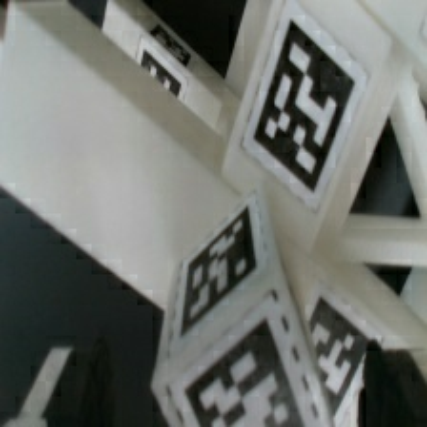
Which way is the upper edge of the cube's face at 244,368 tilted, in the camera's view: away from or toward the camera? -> toward
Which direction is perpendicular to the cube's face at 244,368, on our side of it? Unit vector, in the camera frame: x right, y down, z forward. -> (-0.03, 0.37, -0.93)
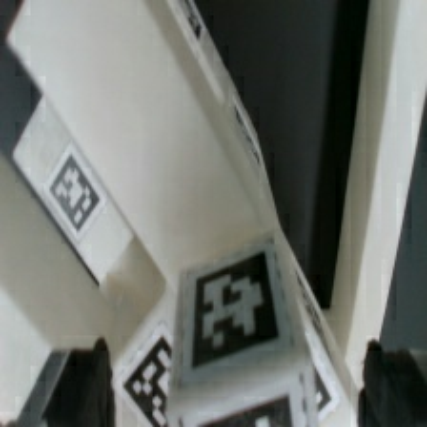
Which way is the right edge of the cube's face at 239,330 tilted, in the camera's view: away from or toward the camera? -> toward
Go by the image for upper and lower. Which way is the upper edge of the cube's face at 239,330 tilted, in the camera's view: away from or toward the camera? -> away
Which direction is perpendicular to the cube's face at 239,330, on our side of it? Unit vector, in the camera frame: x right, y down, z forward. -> (-0.28, -0.87, -0.41)
